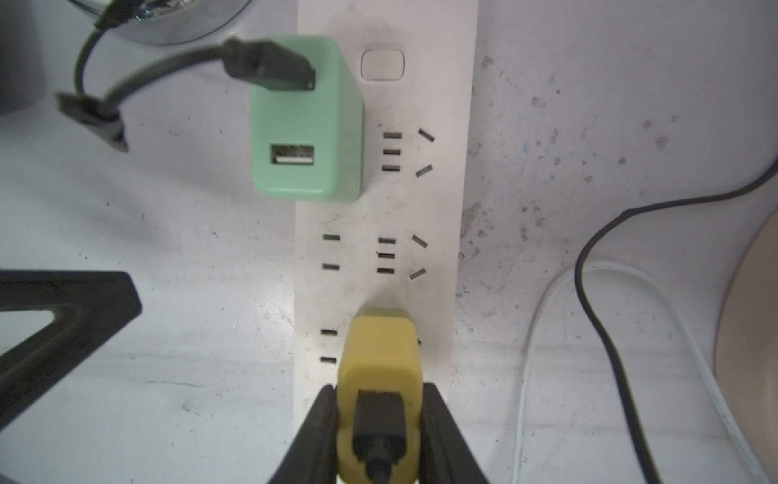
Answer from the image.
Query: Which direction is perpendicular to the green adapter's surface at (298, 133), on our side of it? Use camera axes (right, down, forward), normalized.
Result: x=-0.03, y=0.08, z=-1.00
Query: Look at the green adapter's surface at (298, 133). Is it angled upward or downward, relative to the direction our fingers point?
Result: Upward
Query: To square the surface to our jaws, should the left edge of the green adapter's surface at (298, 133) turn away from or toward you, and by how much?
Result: Turn it toward me by 3°
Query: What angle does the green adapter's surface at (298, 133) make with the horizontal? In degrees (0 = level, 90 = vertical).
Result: 2°
